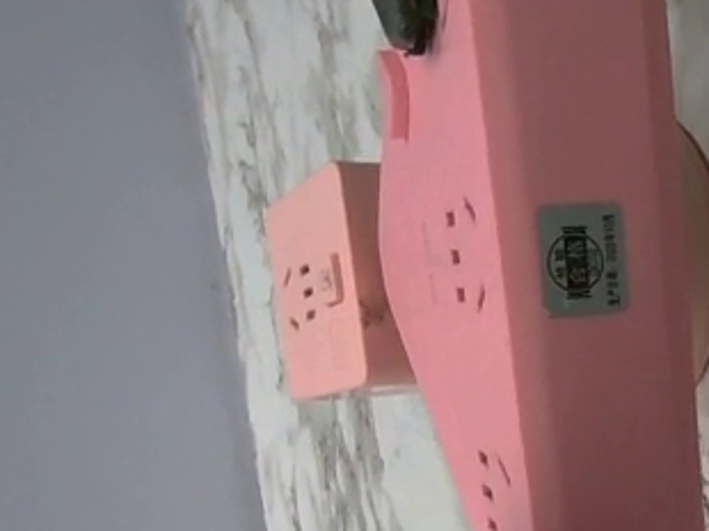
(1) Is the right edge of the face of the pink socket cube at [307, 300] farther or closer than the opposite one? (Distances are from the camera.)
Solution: closer
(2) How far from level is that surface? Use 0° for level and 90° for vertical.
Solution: 2°
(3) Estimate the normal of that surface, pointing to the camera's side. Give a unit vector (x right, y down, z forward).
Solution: [-0.91, 0.02, -0.41]
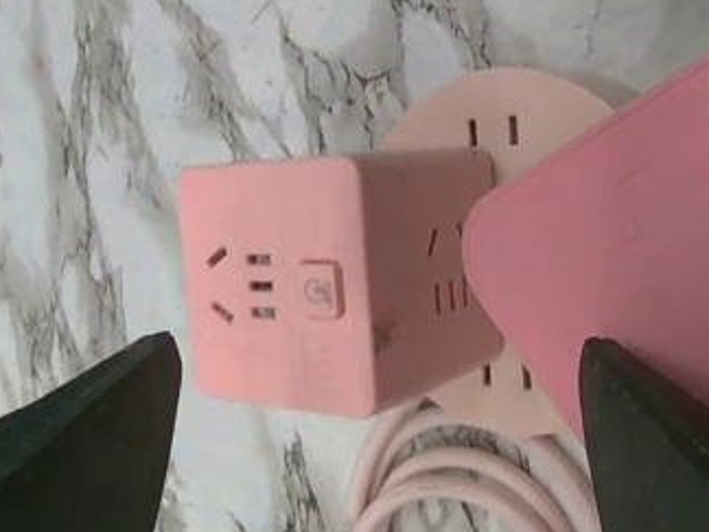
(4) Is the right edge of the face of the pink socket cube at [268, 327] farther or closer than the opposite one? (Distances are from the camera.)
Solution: closer
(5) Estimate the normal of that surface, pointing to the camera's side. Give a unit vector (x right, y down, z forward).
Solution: [-0.62, 0.14, -0.78]
